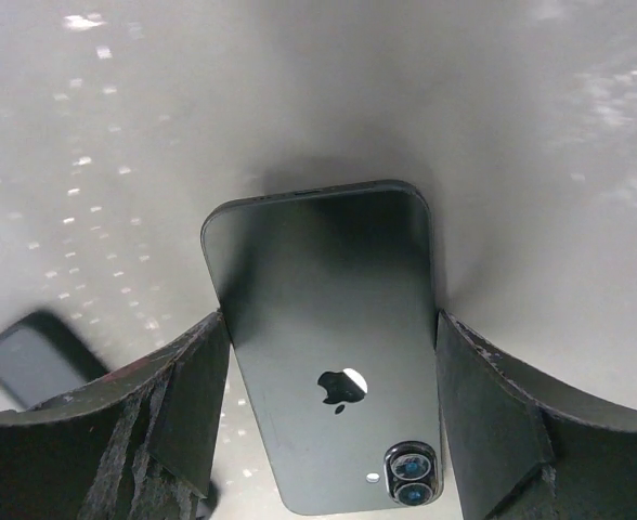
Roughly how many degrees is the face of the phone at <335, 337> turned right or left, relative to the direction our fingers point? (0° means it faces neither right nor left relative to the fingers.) Left by 3 degrees
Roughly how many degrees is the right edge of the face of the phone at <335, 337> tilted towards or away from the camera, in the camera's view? Towards by 4 degrees
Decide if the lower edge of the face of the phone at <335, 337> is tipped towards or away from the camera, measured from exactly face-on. Away
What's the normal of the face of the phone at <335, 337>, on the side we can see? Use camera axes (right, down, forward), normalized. (-0.09, 0.44, -0.89)
